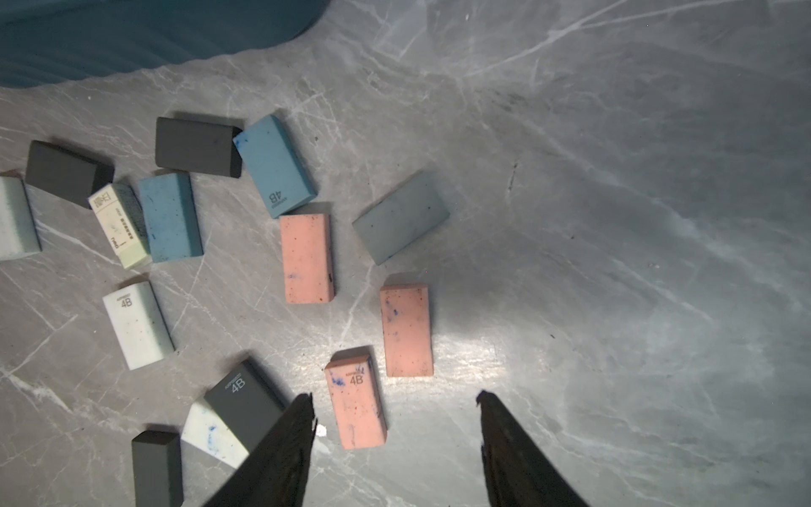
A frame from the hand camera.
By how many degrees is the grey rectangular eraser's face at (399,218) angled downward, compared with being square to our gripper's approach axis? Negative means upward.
-20
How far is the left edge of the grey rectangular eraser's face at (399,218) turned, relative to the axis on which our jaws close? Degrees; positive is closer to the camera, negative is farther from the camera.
-6
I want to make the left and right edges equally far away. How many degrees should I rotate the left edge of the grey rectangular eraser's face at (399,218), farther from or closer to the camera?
turn it 5° closer to the camera
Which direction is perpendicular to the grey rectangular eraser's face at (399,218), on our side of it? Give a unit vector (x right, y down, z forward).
(-0.08, 0.12, -0.99)
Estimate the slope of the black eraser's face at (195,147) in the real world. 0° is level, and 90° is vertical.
2°
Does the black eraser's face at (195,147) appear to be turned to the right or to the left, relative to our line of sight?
left
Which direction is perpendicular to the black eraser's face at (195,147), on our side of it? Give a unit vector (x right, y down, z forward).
(-0.09, 0.13, -0.99)
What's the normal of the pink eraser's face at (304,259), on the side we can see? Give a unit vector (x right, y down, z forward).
(-0.08, 0.11, -0.99)
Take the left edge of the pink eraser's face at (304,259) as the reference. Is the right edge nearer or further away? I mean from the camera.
nearer
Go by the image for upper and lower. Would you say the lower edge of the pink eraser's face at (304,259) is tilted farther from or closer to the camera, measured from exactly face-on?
farther
